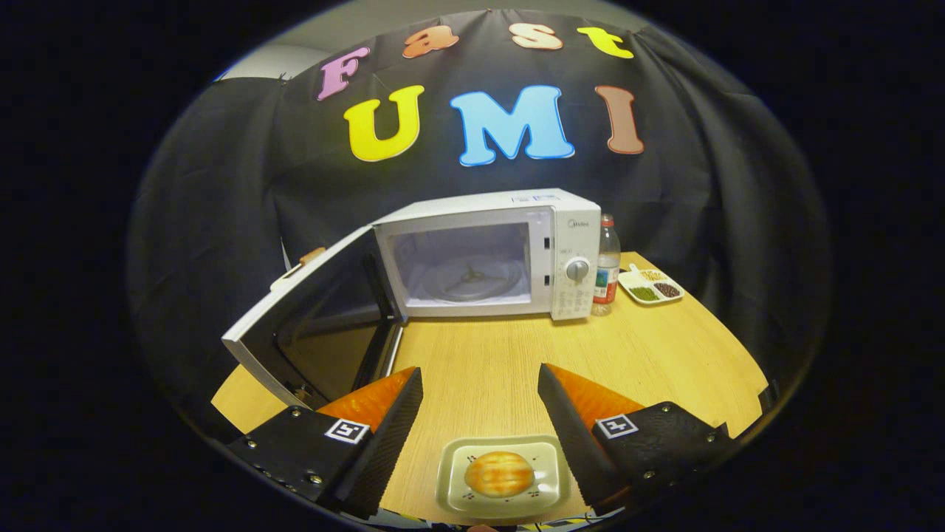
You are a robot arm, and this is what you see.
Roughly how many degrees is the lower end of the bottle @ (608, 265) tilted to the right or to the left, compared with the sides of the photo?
to the left by 5 deg
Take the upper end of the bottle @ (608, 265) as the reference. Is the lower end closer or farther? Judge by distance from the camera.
farther
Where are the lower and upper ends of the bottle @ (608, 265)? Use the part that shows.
(601, 316) and (609, 214)
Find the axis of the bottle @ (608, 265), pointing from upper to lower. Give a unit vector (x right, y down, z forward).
[0.09, 0.96, 0.27]
